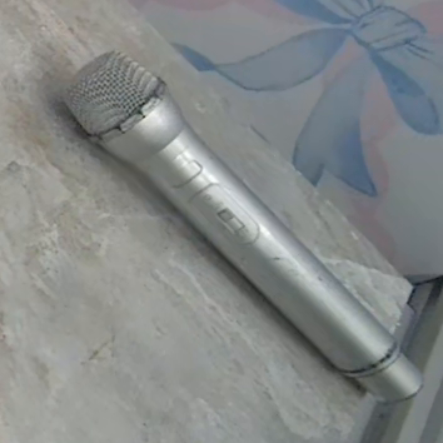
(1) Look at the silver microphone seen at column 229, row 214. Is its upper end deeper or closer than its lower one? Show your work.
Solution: Ends: upper column 83, row 67; lower column 410, row 396
Axis, lower to upper (right, down, forward): [-0.59, -0.70, -0.40]
Result: Closer.
